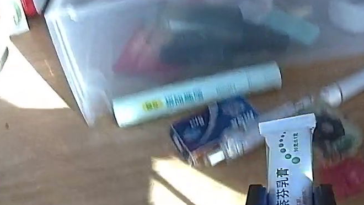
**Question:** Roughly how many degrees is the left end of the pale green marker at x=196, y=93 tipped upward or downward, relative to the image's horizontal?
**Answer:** Down by 15°.

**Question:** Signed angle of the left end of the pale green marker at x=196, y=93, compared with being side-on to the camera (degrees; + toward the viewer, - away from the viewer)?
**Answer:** 6

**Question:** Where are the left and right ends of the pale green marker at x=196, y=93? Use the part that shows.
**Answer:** x=113, y=116 and x=280, y=72

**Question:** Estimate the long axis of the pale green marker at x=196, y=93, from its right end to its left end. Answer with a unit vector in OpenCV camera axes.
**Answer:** [-0.97, 0.26, -0.04]

